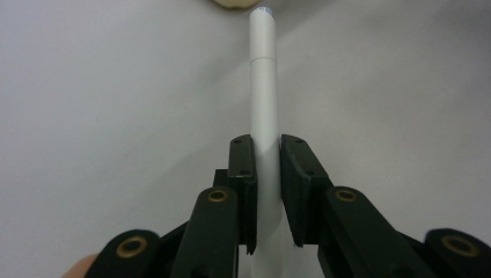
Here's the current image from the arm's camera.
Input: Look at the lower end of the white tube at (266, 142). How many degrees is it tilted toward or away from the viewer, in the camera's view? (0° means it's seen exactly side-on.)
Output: 14 degrees toward the viewer
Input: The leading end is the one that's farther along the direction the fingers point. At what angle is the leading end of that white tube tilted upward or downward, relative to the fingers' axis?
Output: 61 degrees upward
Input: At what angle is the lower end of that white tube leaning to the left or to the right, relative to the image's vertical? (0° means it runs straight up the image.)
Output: 2 degrees to the right
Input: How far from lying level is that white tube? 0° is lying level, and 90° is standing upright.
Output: 12 degrees
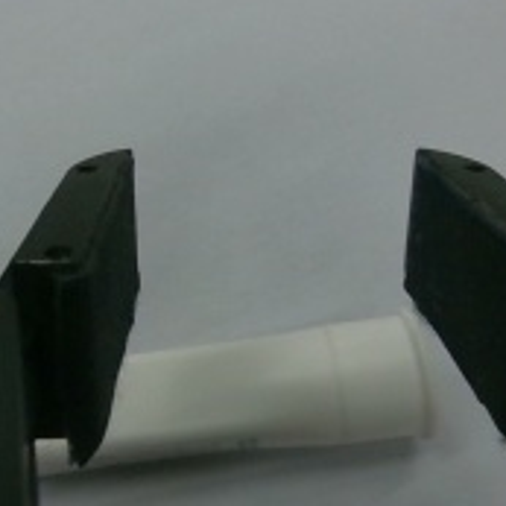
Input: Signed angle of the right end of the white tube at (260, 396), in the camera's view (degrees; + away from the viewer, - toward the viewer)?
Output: -3
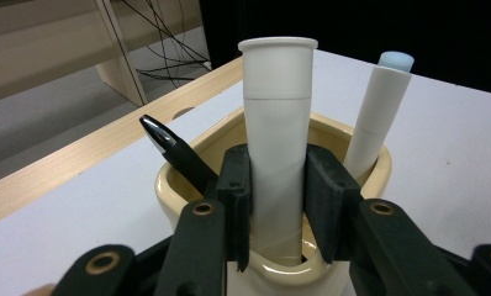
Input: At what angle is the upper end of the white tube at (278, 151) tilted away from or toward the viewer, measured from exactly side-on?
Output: 16 degrees toward the viewer
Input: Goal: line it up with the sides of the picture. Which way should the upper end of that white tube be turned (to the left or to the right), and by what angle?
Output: Turn it 1 degree to the left
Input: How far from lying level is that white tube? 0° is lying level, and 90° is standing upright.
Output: 61 degrees
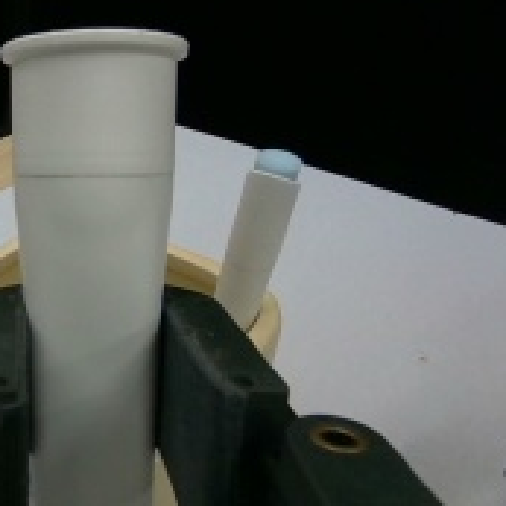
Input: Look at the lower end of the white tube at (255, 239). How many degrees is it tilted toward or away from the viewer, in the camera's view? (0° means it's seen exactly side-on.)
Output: 31 degrees away from the viewer
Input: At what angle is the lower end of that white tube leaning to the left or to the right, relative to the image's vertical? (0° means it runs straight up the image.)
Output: 15 degrees to the left
